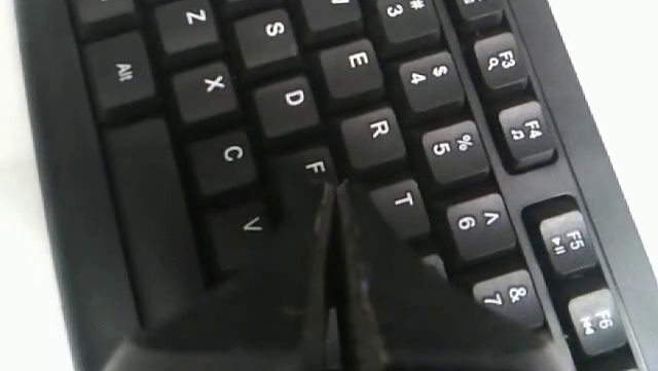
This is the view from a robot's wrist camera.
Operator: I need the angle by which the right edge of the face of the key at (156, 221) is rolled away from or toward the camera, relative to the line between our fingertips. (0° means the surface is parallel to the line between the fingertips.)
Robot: toward by 5°
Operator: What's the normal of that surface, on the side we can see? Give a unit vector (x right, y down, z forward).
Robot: [-0.06, 0.01, -1.00]
